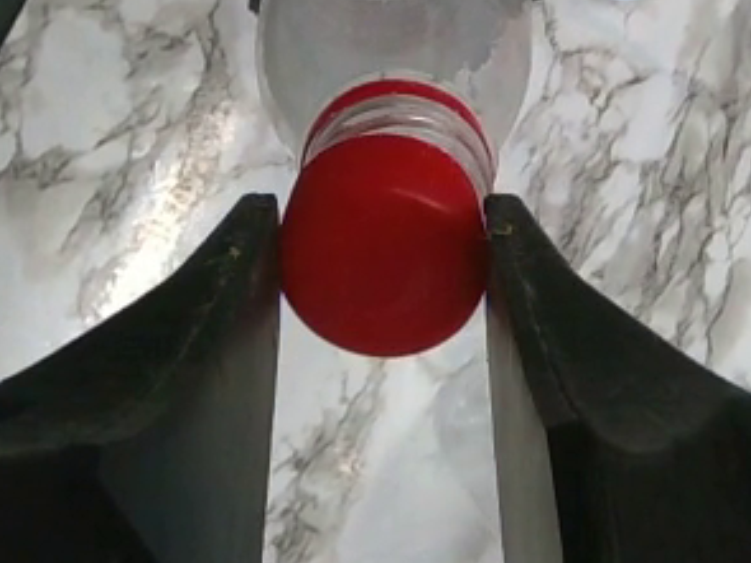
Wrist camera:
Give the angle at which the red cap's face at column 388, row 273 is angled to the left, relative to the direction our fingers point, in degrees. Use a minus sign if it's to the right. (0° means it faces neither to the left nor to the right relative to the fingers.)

-3

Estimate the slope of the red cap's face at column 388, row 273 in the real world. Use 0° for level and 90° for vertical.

16 deg

